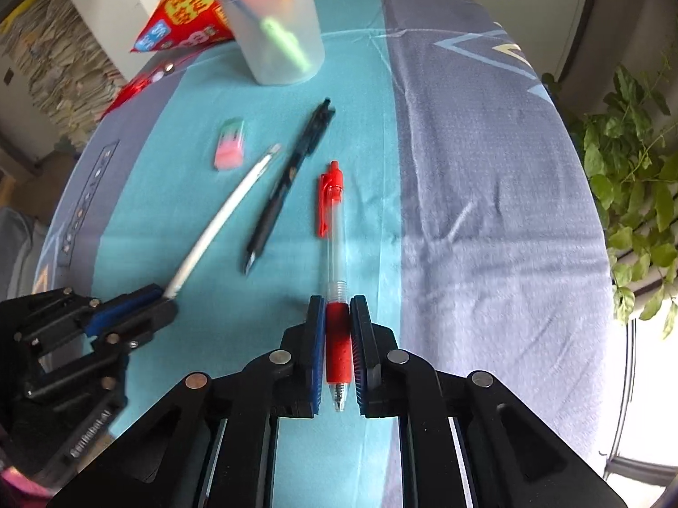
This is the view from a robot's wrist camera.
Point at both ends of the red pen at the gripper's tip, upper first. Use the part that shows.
[330, 160] and [342, 411]
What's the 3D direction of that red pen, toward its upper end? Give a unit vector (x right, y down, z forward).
[-0.05, -0.89, 0.45]
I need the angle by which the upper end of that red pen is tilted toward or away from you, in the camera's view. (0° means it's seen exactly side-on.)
25 degrees away from me
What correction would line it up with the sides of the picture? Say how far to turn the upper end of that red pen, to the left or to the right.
turn it 3 degrees to the right
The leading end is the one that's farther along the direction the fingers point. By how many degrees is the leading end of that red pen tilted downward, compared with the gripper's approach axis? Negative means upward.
-44
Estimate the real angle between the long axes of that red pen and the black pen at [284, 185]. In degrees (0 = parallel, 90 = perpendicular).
24 degrees
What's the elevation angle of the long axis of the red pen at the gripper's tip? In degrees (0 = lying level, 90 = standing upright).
7 degrees
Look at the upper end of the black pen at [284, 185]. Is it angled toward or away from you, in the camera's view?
away from me
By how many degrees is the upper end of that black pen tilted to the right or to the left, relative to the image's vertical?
26 degrees to the right
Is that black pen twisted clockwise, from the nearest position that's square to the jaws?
yes
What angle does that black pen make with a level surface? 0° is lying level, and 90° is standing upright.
1 degree
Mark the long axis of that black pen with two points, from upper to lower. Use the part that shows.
[330, 99] and [244, 273]
